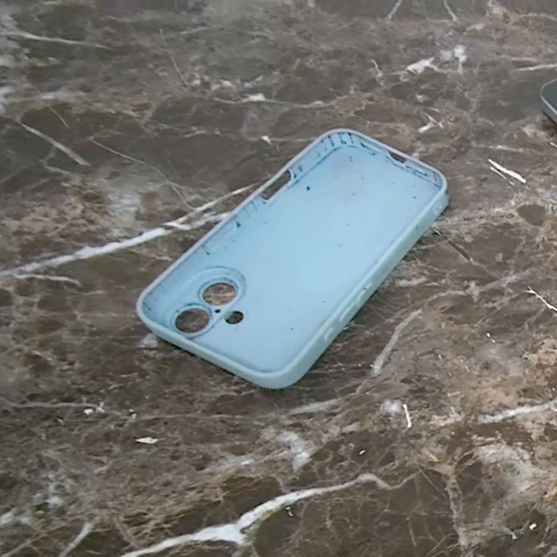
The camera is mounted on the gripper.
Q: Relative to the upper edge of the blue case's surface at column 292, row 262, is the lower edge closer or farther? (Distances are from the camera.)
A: closer
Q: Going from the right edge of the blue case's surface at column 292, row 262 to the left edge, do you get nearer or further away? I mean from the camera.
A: further away
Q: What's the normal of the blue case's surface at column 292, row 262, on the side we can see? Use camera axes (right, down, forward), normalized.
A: (-0.33, -0.65, -0.68)
